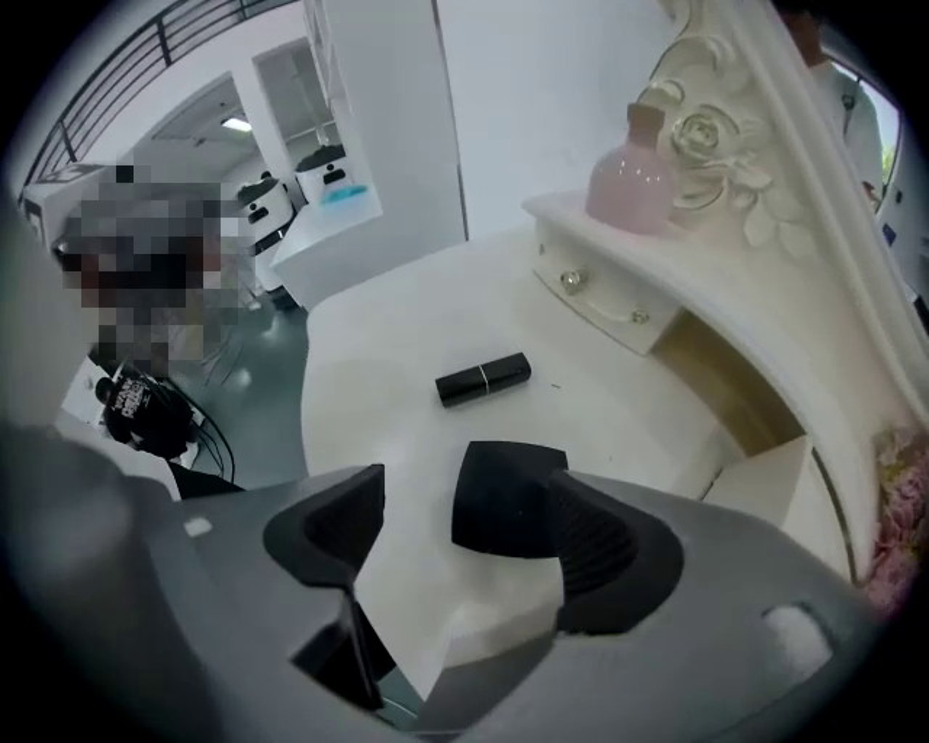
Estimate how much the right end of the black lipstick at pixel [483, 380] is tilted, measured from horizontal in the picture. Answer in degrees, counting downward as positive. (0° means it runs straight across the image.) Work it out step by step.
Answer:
Ends: right [529, 364]; left [438, 395]
Result: -19
